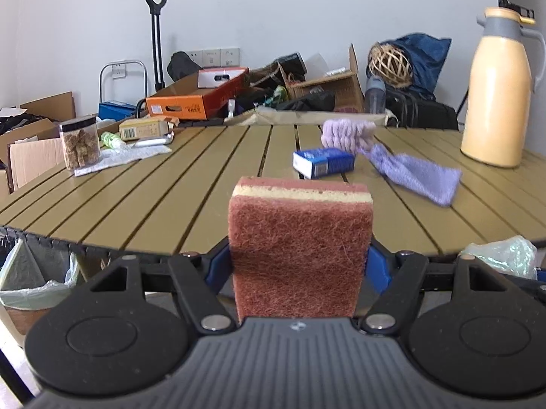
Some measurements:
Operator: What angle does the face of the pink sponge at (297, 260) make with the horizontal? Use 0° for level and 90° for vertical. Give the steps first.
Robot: Normal (right, down, forward): x=-0.10, y=0.35, z=-0.93
Up: x=-0.03, y=-0.88, z=-0.47
Result: 82°
